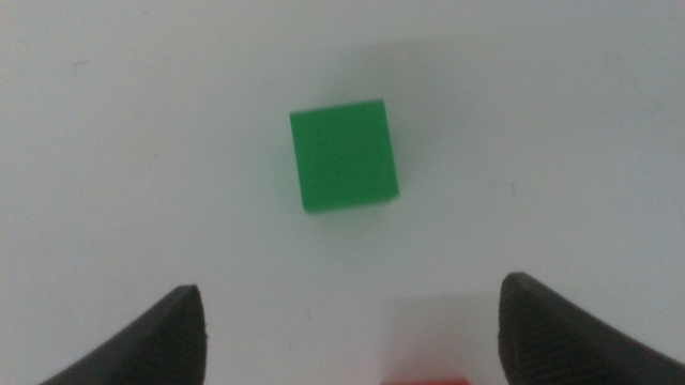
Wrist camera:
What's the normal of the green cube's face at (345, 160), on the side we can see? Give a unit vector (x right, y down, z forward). (0.00, -0.05, -1.00)
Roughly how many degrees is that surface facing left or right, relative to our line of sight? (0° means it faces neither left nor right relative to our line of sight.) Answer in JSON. {"direction": "none", "degrees": 0}
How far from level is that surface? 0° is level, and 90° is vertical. 5 deg.
